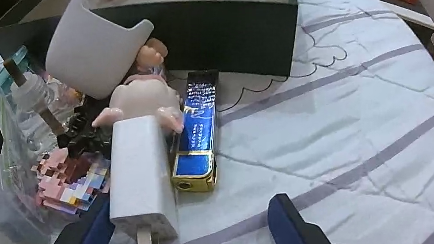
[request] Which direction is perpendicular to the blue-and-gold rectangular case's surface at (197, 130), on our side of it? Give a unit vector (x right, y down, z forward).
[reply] [-0.06, -0.64, -0.76]
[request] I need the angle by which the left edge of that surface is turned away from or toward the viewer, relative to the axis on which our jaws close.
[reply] 8 deg away
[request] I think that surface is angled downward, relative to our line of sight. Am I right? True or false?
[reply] false
